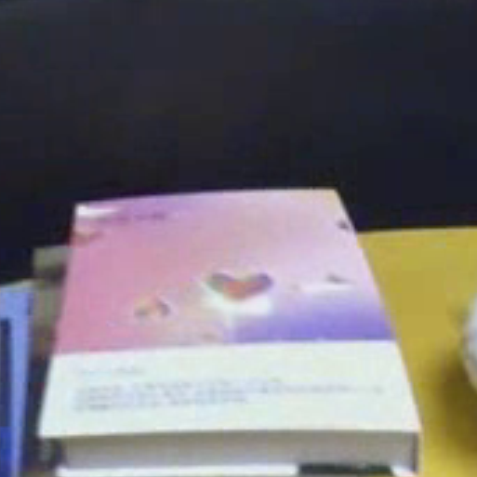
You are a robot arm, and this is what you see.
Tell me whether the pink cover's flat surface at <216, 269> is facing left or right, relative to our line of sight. left
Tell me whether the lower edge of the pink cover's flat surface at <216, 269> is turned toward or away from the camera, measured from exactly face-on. toward
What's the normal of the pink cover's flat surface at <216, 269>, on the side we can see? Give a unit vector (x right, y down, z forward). (-0.08, -0.87, -0.49)
